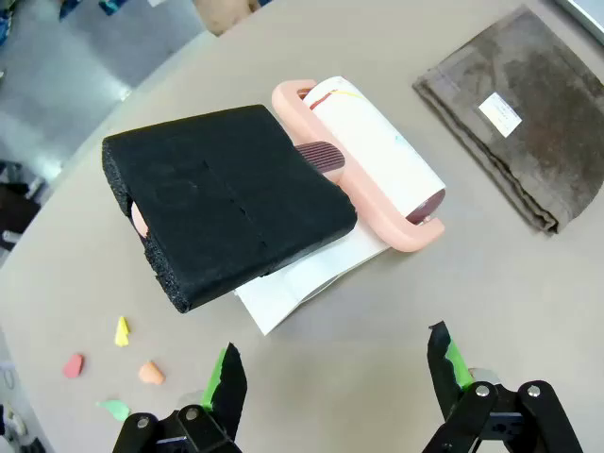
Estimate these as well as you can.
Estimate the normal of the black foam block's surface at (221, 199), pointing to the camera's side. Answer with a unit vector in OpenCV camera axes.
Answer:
(0.36, -0.53, -0.77)
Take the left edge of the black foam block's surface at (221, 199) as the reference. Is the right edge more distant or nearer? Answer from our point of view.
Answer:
more distant
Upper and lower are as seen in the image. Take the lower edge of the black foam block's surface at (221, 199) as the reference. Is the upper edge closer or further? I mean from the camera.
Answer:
further
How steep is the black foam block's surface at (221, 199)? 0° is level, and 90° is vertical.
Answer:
40°
